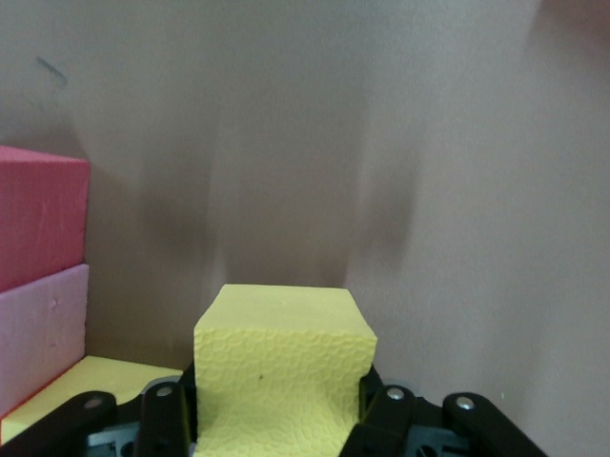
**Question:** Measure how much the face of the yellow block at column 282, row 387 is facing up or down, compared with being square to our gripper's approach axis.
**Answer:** Down by 3 deg

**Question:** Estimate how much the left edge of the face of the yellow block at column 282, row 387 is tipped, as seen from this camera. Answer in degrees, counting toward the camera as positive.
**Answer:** 2

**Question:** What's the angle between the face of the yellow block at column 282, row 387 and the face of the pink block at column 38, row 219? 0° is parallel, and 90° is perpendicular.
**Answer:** 79 deg

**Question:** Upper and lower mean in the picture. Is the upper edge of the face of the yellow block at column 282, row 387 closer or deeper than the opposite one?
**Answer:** Closer

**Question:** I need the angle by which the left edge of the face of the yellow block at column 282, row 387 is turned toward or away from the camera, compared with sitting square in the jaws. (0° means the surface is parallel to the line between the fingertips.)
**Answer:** Toward by 6 deg

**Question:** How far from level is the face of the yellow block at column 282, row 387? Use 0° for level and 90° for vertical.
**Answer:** 11 deg

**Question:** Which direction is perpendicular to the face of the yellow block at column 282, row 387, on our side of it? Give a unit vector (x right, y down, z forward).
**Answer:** x=0.09, y=0.13, z=-0.99

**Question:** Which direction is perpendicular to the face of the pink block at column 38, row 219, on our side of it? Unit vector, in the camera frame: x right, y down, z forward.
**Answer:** x=0.98, y=0.19, z=-0.08

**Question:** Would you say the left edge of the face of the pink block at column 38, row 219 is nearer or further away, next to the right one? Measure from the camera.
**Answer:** Nearer

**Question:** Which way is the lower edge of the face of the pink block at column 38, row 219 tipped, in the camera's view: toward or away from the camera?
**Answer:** Away

